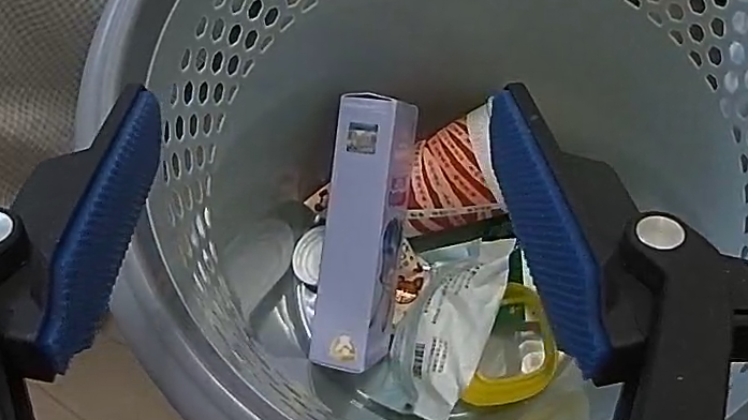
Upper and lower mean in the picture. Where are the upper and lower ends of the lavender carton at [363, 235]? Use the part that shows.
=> [380, 95] and [344, 372]
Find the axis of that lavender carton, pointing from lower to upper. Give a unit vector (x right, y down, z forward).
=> [0.11, -0.99, -0.10]
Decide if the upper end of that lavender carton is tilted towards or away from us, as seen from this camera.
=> Towards us
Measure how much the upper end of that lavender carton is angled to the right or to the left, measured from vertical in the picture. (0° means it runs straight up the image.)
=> To the right by 7°
